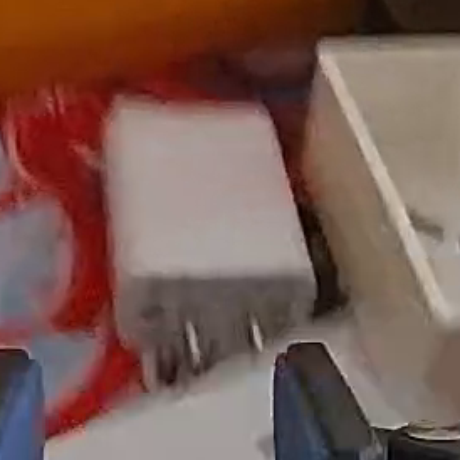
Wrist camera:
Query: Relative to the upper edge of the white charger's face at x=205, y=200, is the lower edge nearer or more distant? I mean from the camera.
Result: nearer
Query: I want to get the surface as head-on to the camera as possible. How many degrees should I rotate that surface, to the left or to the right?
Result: turn it left by 6 deg
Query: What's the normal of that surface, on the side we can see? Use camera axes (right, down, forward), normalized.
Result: x=0.08, y=-0.73, z=-0.68
